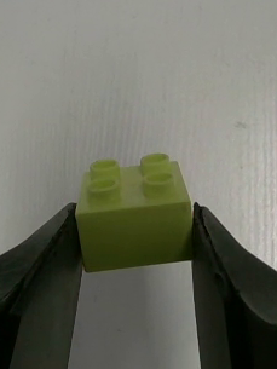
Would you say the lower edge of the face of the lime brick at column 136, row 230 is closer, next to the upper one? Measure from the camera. no
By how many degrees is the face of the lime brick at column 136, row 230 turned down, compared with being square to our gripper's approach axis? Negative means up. -28
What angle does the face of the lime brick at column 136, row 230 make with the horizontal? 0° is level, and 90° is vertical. 32 deg
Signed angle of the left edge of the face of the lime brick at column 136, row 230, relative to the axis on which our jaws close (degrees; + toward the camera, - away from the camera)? 5
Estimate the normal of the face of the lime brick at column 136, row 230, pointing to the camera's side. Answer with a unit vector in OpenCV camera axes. [0.04, 0.42, -0.91]
